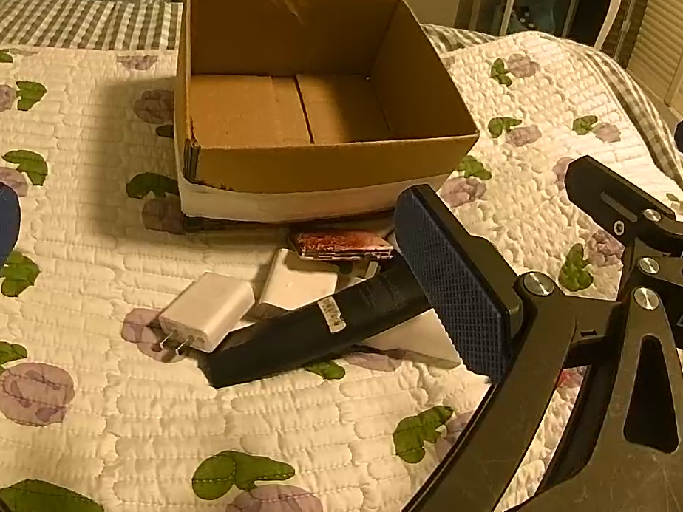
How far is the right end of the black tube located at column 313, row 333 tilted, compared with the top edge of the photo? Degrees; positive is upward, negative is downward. 23
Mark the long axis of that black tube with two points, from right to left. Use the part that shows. column 419, row 281 and column 203, row 372
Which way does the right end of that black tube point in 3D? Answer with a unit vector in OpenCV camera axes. (0.90, -0.40, 0.18)
